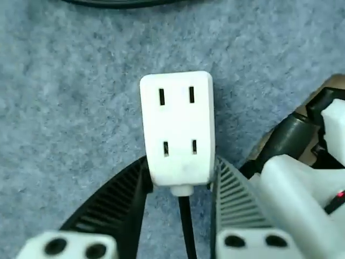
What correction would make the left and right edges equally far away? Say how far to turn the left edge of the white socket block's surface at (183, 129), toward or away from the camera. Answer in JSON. {"turn": "toward", "degrees": 1}
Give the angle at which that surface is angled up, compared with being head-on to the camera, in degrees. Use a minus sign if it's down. -14
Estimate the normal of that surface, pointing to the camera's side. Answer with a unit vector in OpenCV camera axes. x=-0.06, y=0.24, z=-0.97
